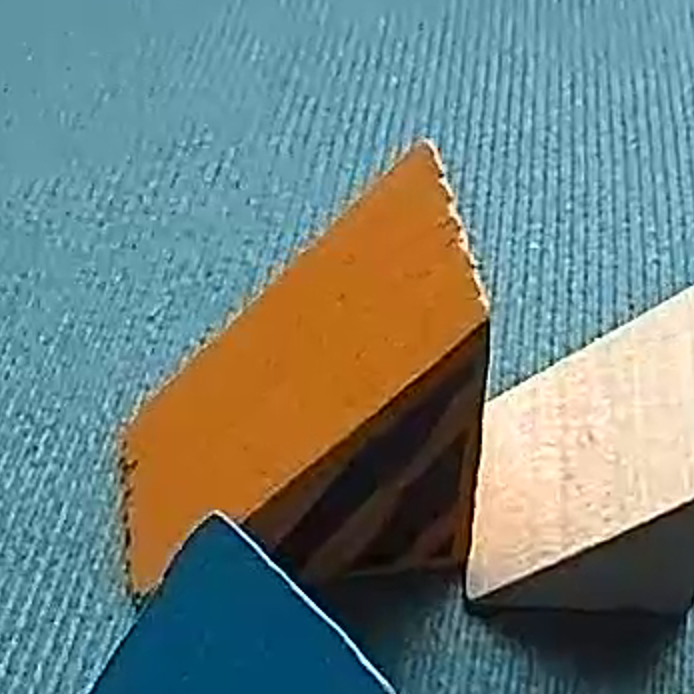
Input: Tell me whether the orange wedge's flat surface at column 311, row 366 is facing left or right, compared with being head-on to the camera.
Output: left
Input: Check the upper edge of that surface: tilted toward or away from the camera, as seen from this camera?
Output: away from the camera
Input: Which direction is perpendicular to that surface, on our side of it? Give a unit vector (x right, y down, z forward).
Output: [-0.73, -0.37, -0.58]
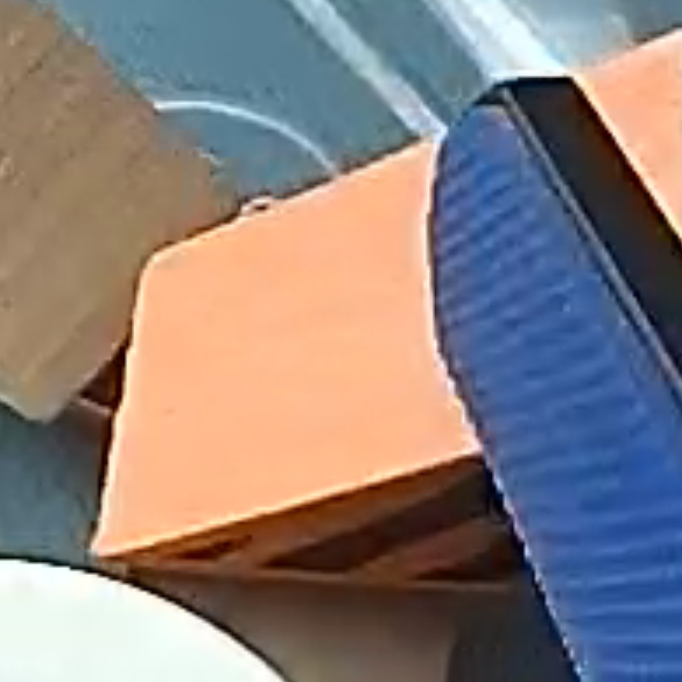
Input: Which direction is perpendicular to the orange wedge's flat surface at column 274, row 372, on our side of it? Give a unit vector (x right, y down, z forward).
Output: [-0.63, -0.42, -0.66]
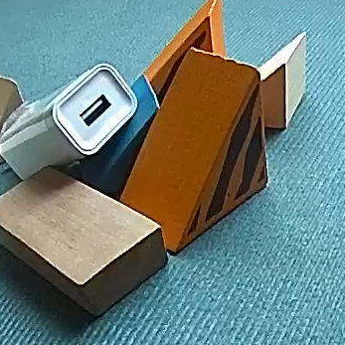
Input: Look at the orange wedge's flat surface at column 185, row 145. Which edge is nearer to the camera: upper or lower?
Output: the lower edge
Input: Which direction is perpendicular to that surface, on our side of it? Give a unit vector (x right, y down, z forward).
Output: [-0.62, -0.24, -0.75]
